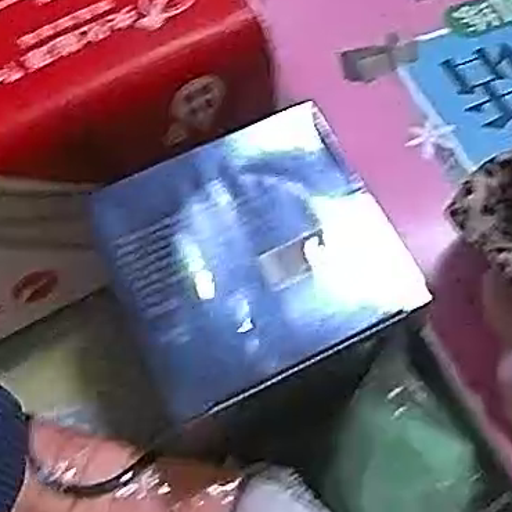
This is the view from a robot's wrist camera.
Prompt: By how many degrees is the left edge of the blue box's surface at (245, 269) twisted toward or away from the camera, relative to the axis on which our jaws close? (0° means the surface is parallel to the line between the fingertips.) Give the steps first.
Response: Normal (right, down, forward): (-0.02, -0.42, -0.91)
Line between the fingertips: (1.00, 0.01, -0.06)
Result: Toward the camera by 2°.

